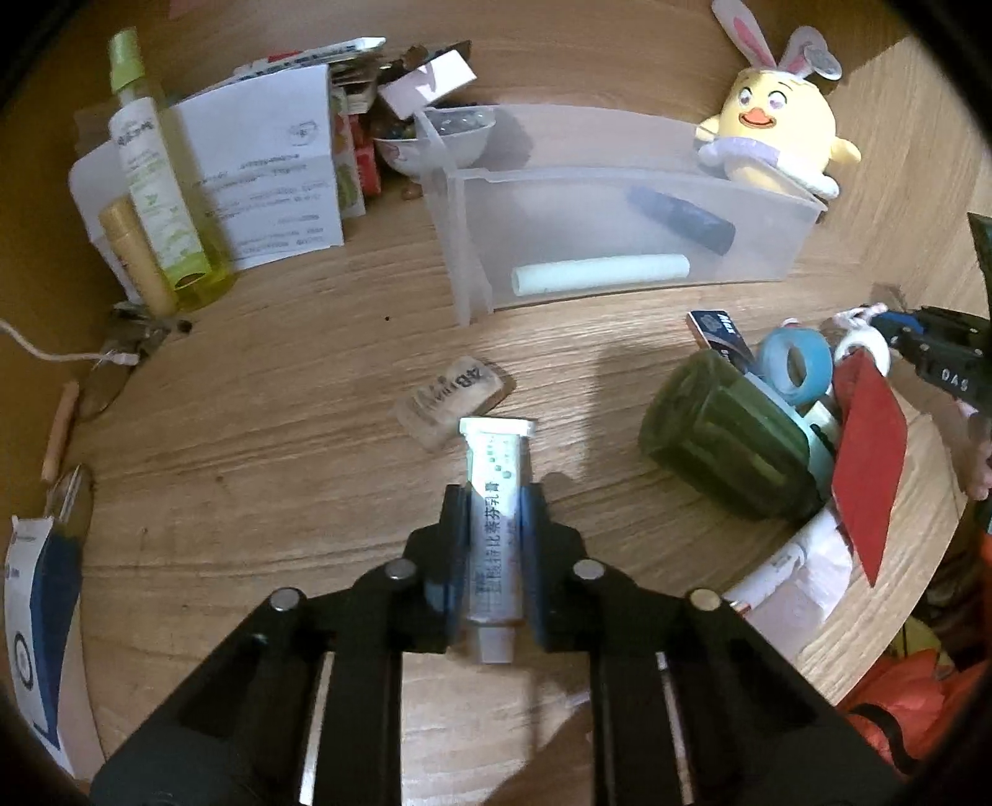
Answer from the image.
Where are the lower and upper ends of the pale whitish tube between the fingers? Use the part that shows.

(494,663) and (495,417)

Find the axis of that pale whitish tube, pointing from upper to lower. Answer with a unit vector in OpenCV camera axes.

(-0.01, 0.83, -0.56)

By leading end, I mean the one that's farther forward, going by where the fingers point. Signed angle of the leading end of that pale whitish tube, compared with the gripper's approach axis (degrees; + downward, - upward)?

-40

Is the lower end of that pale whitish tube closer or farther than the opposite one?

closer

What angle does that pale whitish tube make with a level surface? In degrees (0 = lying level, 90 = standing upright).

1°

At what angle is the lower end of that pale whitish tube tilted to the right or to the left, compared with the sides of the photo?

0°

